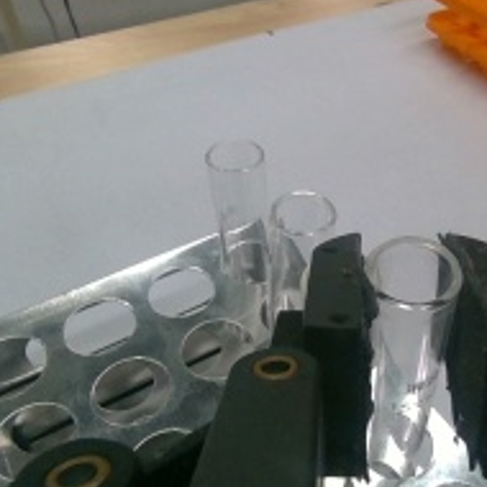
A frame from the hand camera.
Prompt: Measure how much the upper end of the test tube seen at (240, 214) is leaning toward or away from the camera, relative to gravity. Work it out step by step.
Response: Ends: upper (235, 143); lower (246, 284)
Axis, lower to upper (right, down, forward): [-0.05, -0.69, -0.72]
Up: [-0.06, -0.71, -0.70]
Result: 2 deg toward the camera

